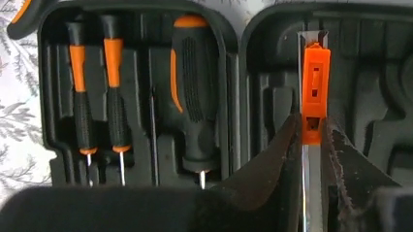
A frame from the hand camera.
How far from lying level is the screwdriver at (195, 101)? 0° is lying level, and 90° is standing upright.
5 degrees

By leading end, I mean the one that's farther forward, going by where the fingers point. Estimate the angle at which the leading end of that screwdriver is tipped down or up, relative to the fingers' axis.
Up by 56 degrees

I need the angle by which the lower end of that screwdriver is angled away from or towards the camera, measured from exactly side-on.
Away by 20 degrees

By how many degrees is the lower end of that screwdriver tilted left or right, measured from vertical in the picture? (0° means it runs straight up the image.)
Right by 5 degrees

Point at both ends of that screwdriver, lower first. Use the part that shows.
(203, 188) and (188, 15)

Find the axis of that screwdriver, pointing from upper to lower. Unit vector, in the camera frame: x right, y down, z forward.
(0.08, 0.93, 0.36)

